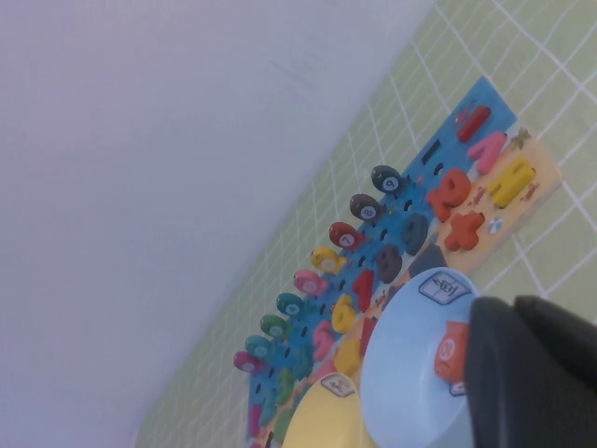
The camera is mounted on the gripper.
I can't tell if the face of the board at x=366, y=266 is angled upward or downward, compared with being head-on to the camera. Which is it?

Upward

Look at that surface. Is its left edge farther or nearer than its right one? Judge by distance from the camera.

Farther

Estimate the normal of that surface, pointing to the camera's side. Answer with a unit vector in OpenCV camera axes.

x=-0.88, y=-0.37, z=-0.31

